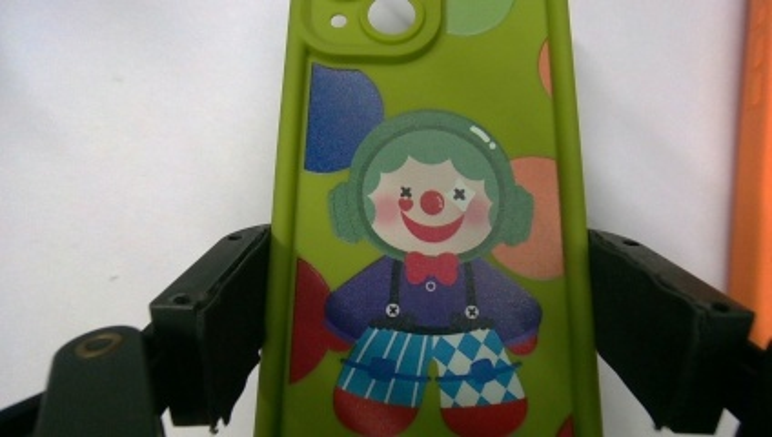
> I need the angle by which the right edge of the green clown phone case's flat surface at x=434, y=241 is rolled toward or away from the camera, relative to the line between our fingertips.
2° toward
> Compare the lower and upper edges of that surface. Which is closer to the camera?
lower
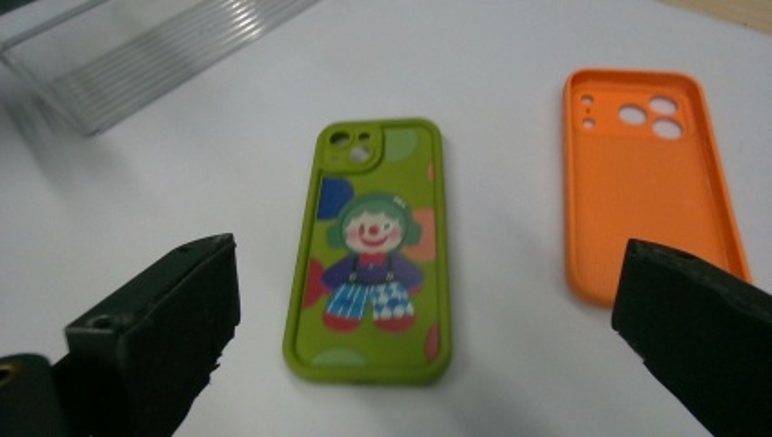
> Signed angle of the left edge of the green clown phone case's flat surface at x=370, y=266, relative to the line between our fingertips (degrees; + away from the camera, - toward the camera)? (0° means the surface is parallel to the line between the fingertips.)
7
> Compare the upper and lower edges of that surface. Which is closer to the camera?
lower
